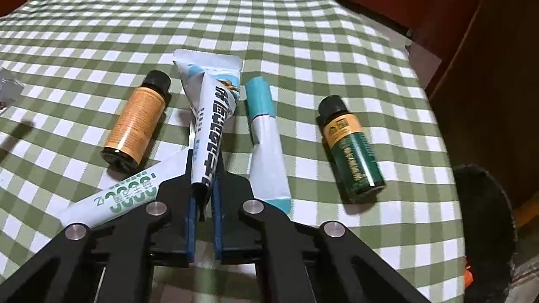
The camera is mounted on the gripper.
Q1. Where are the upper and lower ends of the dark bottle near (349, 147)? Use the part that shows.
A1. (325, 98) and (369, 197)

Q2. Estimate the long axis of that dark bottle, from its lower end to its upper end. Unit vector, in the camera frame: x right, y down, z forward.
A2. [-0.22, -0.83, 0.51]

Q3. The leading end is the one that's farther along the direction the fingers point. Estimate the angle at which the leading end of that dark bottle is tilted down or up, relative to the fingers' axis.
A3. up by 29°

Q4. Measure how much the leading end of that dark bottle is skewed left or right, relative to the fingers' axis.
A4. left by 4°

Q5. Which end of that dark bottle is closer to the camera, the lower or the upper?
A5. lower

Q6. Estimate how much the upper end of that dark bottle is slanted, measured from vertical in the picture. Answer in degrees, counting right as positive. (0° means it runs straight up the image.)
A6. -24

